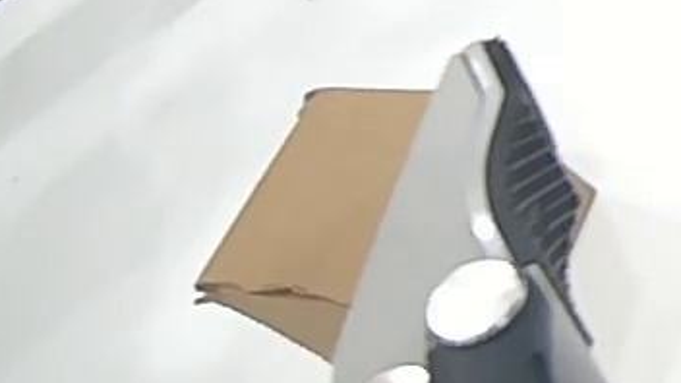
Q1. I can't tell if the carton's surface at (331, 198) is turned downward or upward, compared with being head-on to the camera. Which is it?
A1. Up.

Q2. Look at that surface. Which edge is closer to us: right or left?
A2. Right.

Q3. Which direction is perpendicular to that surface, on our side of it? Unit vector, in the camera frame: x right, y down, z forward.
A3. (-0.68, -0.43, -0.60)

